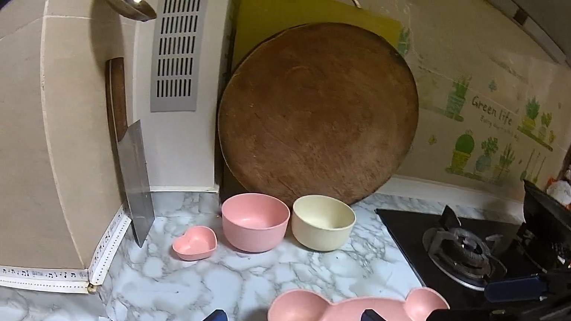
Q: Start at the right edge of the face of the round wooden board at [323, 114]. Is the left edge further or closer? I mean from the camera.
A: Closer
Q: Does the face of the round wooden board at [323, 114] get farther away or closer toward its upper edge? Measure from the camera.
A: Closer
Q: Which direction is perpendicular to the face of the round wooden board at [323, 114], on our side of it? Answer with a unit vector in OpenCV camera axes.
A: x=0.23, y=0.42, z=-0.88
